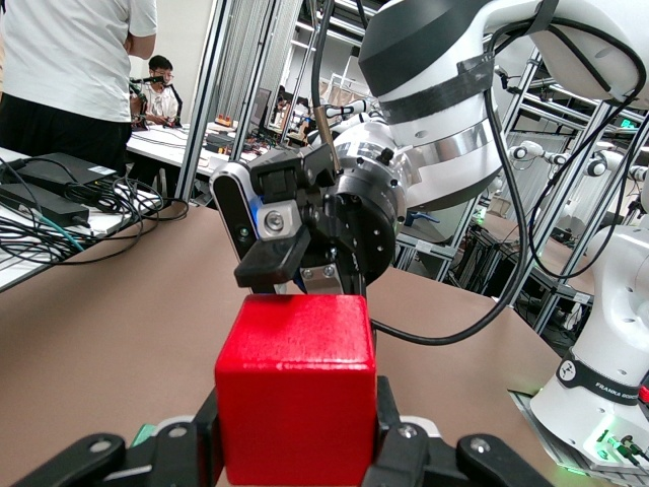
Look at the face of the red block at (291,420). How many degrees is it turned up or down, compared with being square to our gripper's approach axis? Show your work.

Normal (right, down, forward): (-0.03, 0.25, -0.97)
Fingers: (0.01, -0.08, 1.00)
Result: down by 10 degrees

